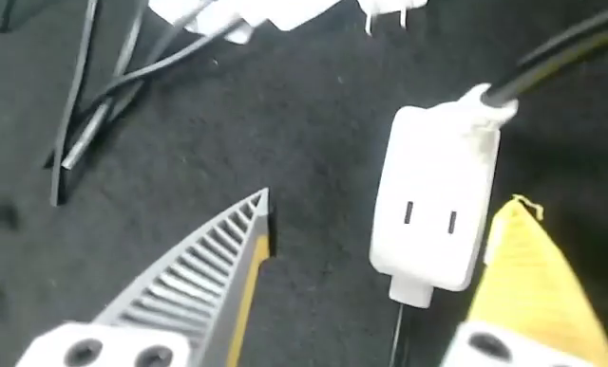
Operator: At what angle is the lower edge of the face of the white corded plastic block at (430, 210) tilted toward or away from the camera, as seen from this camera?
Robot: 0 degrees.
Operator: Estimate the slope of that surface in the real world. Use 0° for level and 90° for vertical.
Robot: 5 degrees.
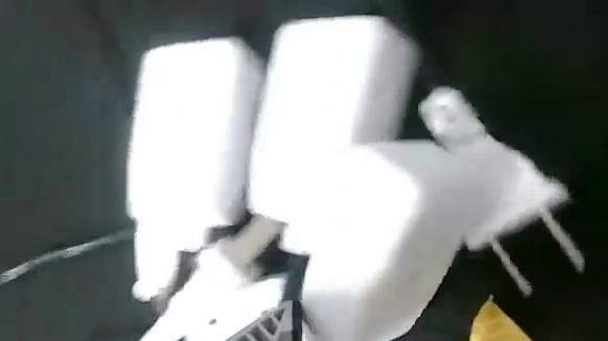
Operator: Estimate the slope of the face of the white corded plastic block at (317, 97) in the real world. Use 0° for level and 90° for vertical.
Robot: 5 degrees.
